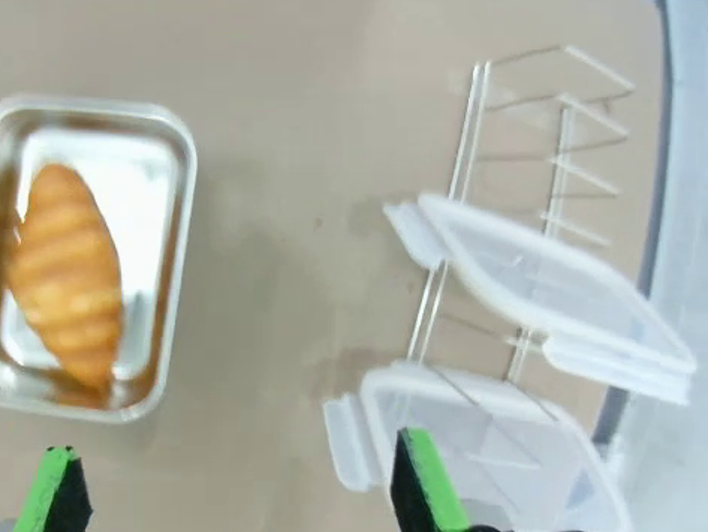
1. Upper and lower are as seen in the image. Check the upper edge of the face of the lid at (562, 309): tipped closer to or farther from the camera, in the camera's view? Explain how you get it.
Normal (right, down, forward): x=0.37, y=-0.85, z=-0.37
Result: Farther from the camera
